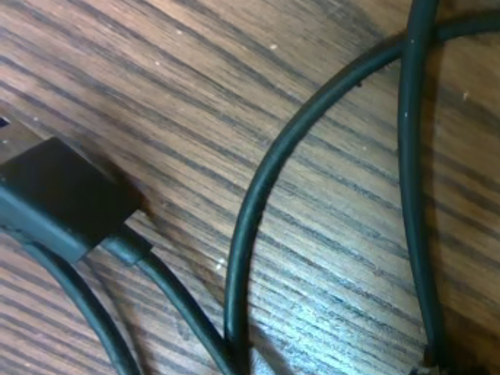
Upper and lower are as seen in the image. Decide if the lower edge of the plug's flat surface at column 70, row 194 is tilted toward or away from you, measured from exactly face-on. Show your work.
Normal (right, down, forward): (0.53, -0.38, -0.76)
Result: toward
